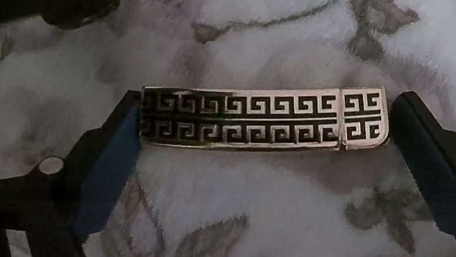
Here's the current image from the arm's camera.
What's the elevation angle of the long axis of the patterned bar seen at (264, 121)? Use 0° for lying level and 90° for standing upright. 1°
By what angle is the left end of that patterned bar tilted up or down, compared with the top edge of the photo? down by 1°
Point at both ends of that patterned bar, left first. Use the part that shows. (140, 119) and (387, 112)
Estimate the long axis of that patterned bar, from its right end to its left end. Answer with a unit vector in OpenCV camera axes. (-0.99, 0.01, 0.14)
